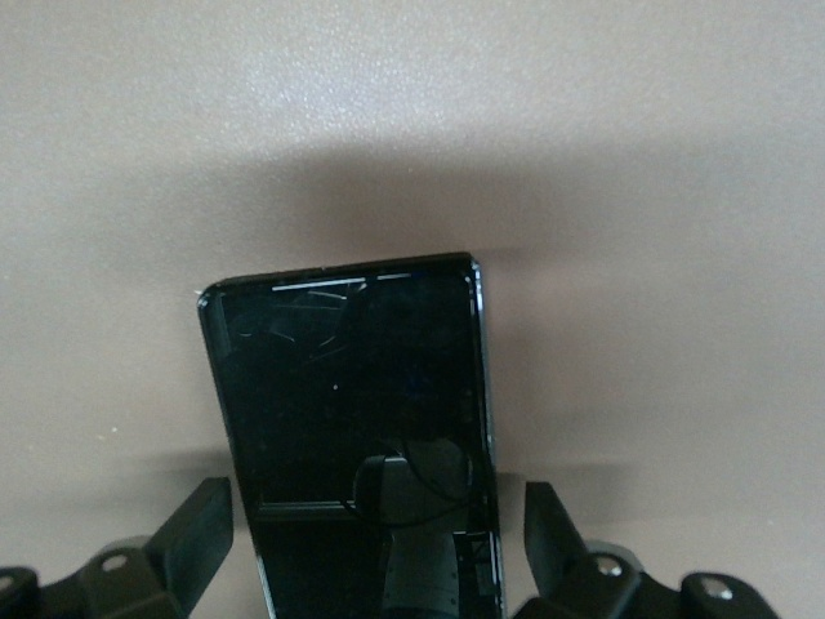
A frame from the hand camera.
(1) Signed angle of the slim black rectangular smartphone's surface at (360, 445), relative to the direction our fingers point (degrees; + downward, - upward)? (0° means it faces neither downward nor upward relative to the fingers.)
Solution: 7
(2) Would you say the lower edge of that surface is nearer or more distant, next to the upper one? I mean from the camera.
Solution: more distant
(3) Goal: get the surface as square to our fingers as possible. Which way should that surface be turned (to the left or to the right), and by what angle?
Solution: turn it right by 2 degrees
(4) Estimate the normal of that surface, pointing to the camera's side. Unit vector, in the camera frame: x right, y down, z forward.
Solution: [-0.03, 0.24, -0.97]
